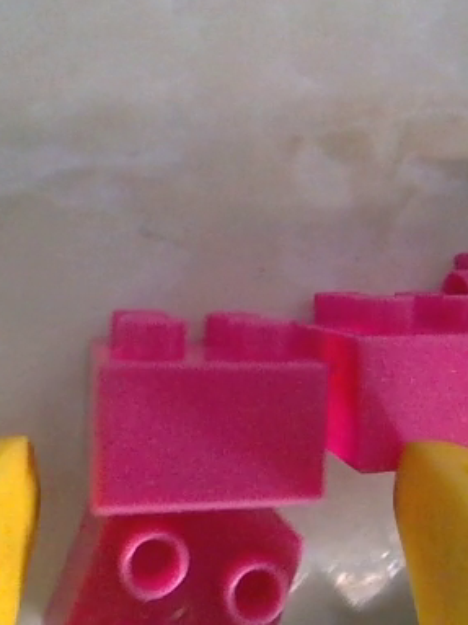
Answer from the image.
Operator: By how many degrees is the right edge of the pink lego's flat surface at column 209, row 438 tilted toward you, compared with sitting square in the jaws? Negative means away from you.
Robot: -10
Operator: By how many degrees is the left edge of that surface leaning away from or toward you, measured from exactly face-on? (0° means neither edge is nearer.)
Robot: 10 degrees toward me
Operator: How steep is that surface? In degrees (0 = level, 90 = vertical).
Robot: 3 degrees
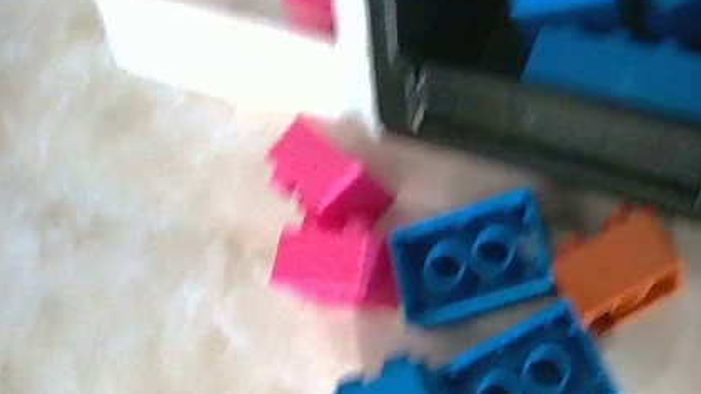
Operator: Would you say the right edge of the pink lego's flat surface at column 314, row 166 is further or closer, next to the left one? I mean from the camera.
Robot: closer
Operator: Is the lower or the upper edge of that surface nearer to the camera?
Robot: the lower edge
